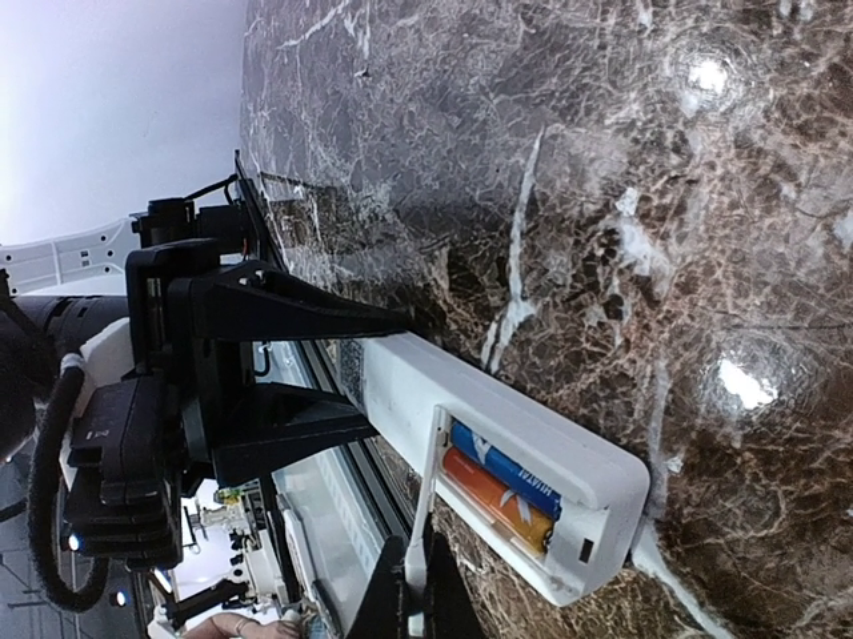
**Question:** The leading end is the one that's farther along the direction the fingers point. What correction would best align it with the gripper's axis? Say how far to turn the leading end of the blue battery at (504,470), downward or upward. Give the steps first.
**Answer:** Ends: left (448,427); right (562,512)
Axis, right to left (right, down, forward): [-0.53, -0.25, 0.81]
Fingers: [-0.02, -0.43, 0.90]
Result: Turn it up by 8 deg

